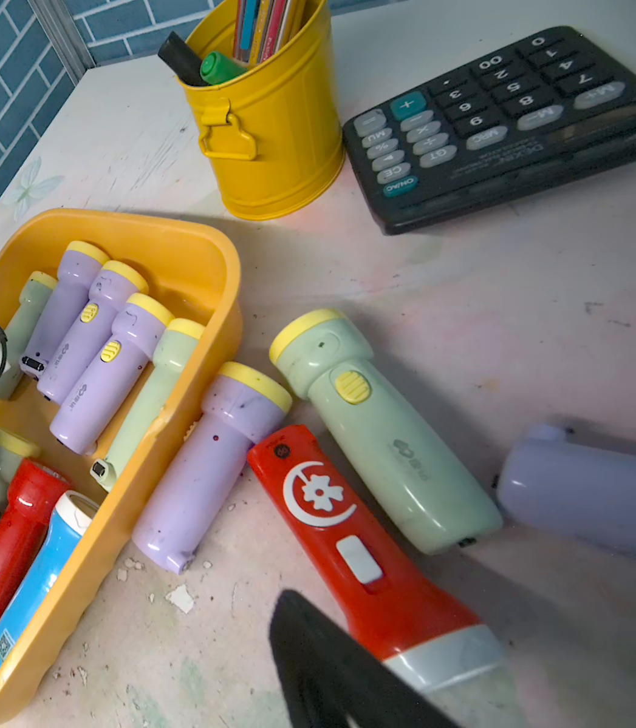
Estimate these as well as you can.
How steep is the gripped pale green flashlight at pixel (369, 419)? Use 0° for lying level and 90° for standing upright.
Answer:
5 degrees
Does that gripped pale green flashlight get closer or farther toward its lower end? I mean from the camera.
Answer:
closer
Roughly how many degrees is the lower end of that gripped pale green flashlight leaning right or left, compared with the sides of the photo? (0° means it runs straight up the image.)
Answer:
37 degrees right
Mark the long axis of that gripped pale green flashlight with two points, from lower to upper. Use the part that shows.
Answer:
(463, 543) and (294, 320)
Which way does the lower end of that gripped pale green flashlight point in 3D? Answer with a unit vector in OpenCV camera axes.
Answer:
[0.52, 0.77, -0.37]
